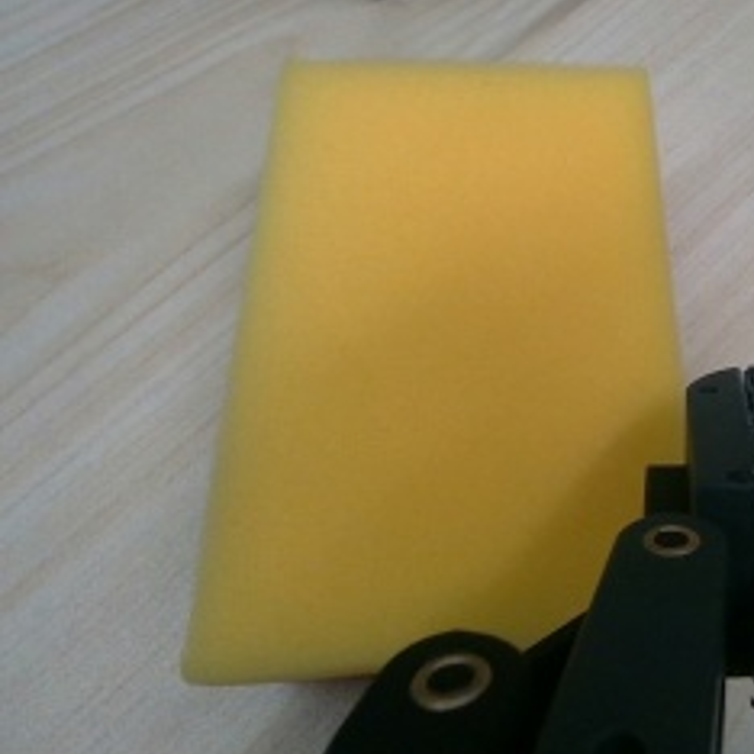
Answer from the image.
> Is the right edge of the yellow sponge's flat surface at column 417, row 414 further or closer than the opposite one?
Closer
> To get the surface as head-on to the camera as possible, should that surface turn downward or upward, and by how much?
Turn it 15 degrees downward
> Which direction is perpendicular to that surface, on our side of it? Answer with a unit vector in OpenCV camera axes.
[-0.27, -0.31, -0.91]
